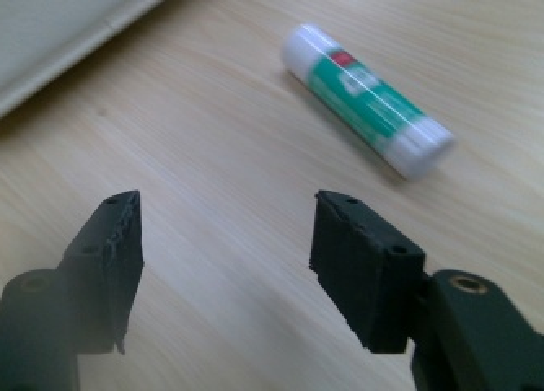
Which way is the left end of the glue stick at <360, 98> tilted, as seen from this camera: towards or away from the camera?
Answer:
away from the camera
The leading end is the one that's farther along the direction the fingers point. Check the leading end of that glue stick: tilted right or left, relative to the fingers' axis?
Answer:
left
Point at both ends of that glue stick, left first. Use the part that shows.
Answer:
<289, 36> and <436, 164>
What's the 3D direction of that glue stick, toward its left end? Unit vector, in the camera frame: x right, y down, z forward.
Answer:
[-0.55, -0.73, 0.40]
